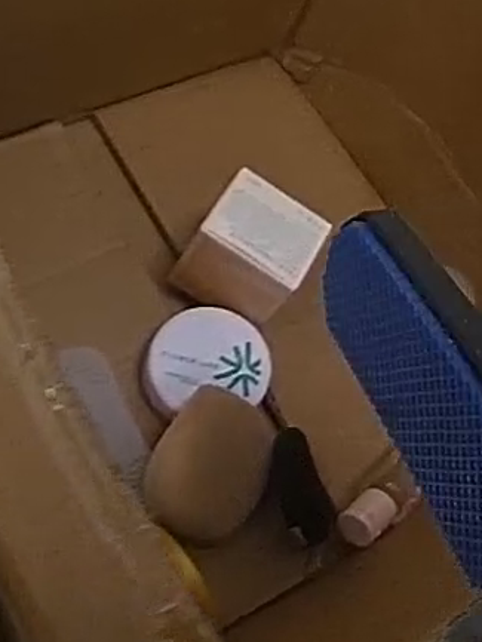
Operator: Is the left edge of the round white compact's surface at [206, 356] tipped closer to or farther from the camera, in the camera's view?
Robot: Closer.
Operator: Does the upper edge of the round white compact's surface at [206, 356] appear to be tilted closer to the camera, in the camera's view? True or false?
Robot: False.
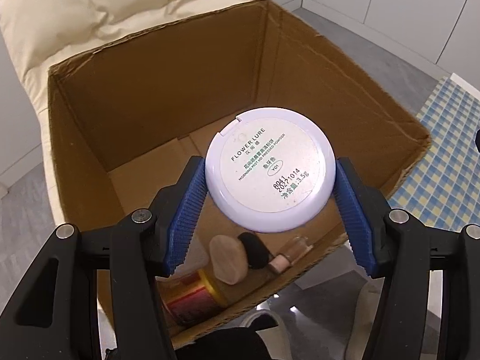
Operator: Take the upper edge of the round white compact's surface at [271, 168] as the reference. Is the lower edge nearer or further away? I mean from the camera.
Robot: Nearer.
